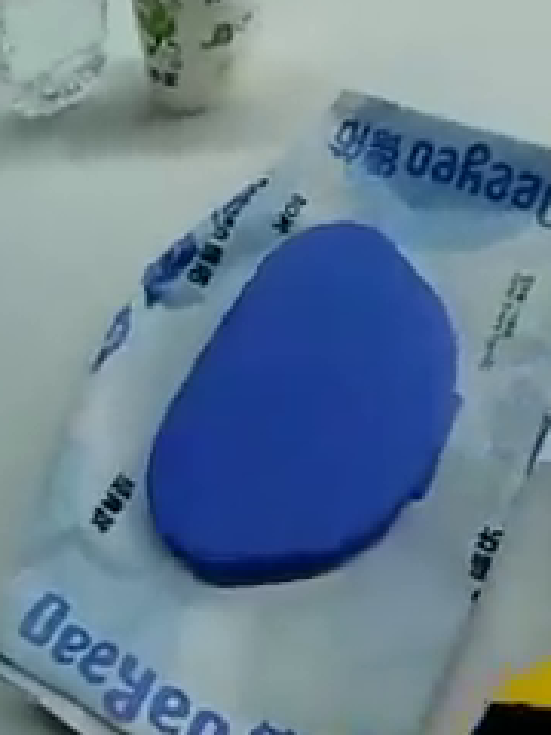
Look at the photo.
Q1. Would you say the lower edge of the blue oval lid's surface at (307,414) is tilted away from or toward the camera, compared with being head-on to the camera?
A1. toward

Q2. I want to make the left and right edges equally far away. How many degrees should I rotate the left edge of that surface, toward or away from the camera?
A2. turn it 7° toward the camera

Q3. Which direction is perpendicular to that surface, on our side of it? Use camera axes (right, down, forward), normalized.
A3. (-0.14, -0.53, -0.84)

